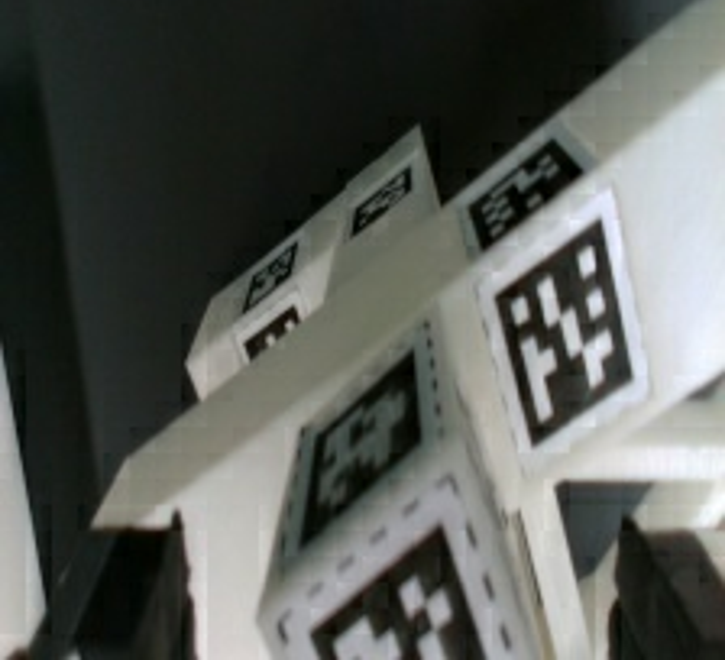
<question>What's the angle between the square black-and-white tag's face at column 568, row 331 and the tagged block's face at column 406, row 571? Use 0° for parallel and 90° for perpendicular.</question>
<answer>2°.</answer>
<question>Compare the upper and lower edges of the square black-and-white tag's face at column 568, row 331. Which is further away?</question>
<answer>Lower.</answer>
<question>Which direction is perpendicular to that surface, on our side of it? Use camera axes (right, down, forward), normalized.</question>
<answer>x=-0.06, y=0.37, z=-0.93</answer>
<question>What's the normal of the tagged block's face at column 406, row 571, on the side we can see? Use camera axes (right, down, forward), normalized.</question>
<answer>x=-0.07, y=0.34, z=-0.94</answer>
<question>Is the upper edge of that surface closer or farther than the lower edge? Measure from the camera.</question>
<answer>Closer.</answer>
